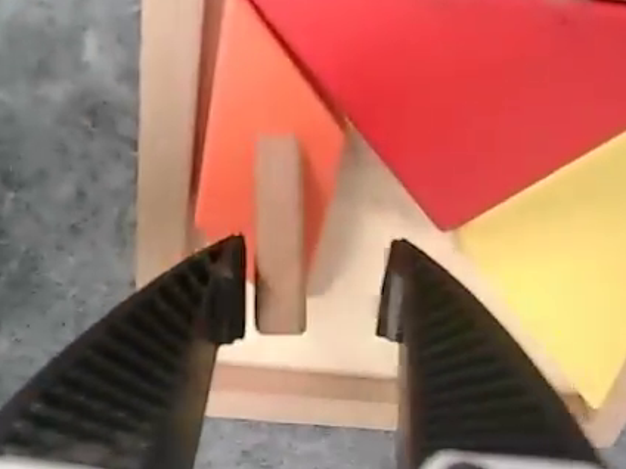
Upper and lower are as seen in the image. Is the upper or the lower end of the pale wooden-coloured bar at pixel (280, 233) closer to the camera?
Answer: The upper end.
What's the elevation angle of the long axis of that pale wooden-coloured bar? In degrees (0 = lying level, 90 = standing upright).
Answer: 22°.
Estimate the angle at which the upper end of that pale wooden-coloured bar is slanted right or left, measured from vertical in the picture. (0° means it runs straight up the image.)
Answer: 1° left.
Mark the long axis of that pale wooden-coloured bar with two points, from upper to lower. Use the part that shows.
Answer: (279, 135) and (282, 334)
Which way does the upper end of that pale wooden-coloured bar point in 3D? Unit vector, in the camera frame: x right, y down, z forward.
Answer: [-0.01, -0.97, -0.25]
